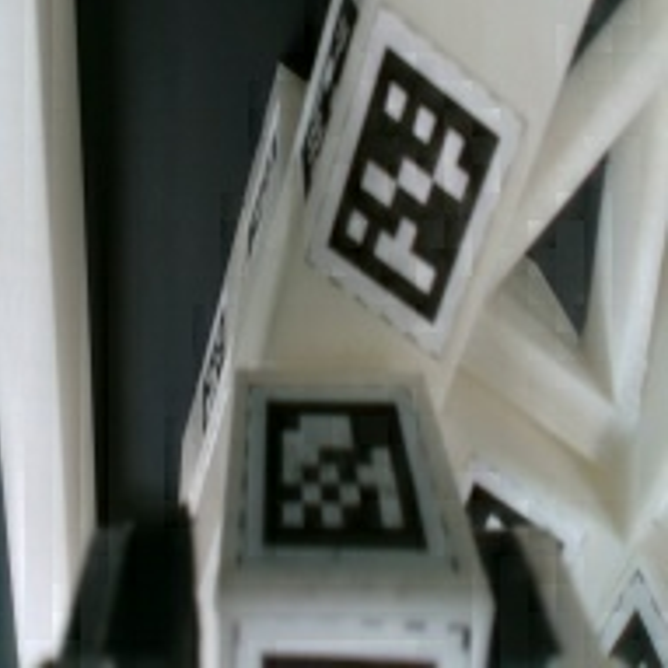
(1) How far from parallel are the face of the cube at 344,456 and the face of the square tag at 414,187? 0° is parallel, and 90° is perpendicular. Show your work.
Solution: Normal (right, down, forward): (0.03, -0.90, -0.44)
Other normal: (0.10, 0.48, -0.87)
Result: 88 deg
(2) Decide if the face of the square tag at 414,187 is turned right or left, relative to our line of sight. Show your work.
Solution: Normal (right, down, forward): (0.10, 0.48, -0.87)
Result: right
